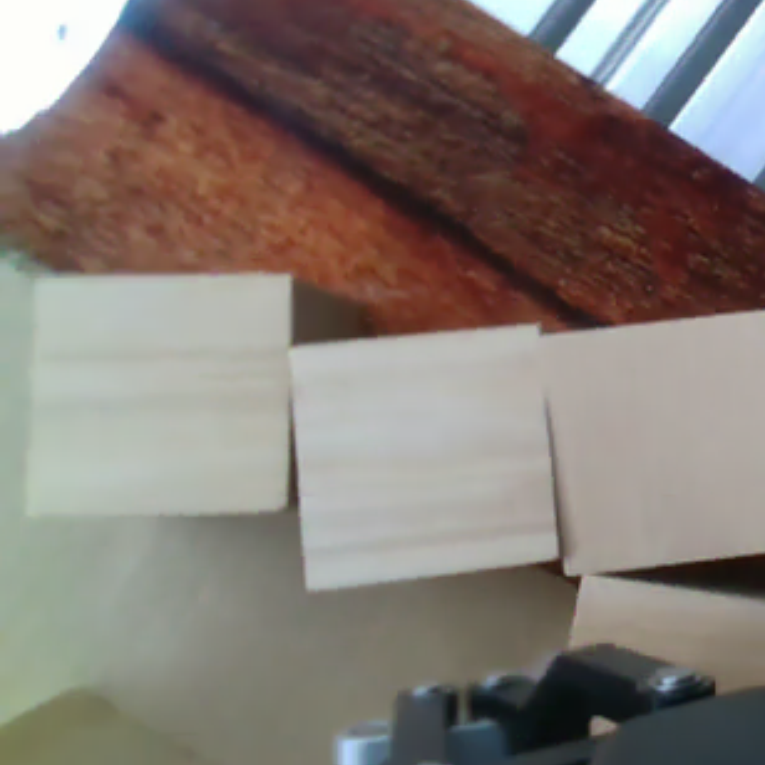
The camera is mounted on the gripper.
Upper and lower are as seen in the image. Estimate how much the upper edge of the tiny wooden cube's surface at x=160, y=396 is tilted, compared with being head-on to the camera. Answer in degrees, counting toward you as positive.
-2
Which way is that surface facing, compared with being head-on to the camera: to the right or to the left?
to the left
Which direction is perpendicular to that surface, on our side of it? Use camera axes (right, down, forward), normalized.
(-0.28, -0.04, -0.96)
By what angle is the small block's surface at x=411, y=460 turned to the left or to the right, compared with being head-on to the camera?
to the left by 16 degrees
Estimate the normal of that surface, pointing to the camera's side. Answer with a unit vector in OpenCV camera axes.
(-0.29, -0.02, -0.96)
